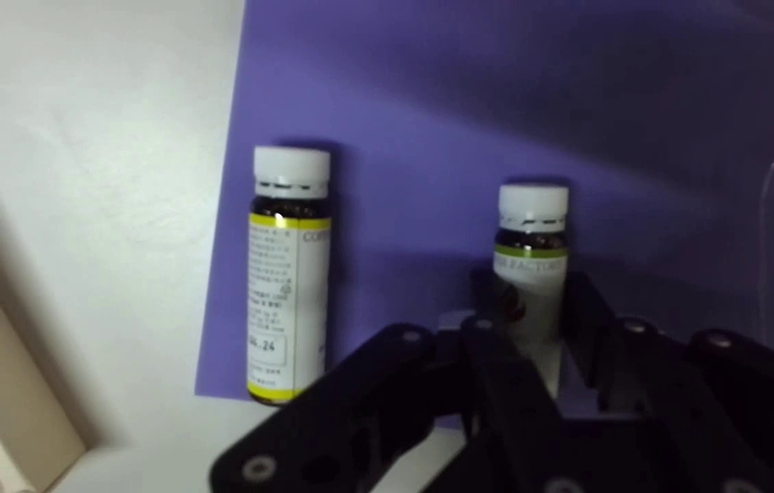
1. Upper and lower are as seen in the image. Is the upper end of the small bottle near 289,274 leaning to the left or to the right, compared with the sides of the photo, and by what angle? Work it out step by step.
Ends: upper 293,147; lower 284,404
Result: To the right by 2°.
